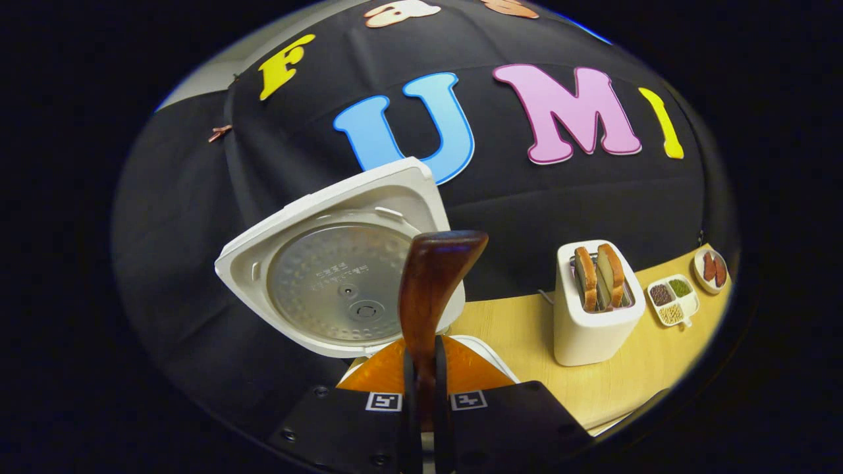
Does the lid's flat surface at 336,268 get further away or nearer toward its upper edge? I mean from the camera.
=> nearer
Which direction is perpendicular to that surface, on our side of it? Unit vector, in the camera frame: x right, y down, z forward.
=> x=0.21, y=0.40, z=-0.89
